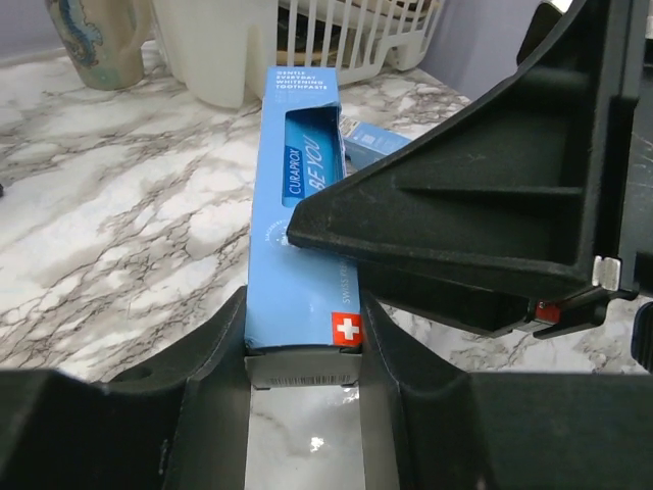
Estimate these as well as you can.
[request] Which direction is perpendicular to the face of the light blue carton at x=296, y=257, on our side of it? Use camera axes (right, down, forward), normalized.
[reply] (0.04, -0.62, -0.78)
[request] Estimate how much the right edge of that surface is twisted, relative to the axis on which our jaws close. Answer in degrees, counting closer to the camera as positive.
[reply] -3
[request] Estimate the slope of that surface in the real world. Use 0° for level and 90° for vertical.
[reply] 4°
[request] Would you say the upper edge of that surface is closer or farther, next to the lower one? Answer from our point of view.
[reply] farther
